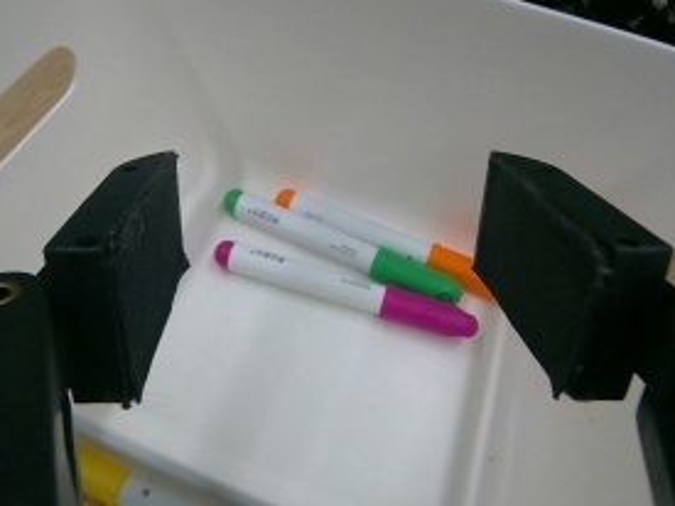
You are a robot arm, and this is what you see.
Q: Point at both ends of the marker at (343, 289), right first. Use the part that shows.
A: (477, 328) and (215, 252)
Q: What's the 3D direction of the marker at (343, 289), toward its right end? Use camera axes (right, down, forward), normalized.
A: [0.96, 0.27, -0.03]
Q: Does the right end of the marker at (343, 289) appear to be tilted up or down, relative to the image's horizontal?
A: Down
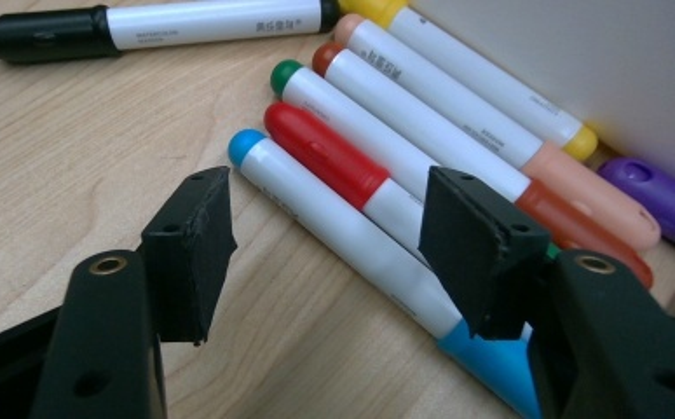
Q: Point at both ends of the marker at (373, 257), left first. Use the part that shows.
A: (234, 136) and (545, 408)
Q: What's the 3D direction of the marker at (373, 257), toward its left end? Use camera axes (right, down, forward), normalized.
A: [-0.74, -0.64, 0.17]
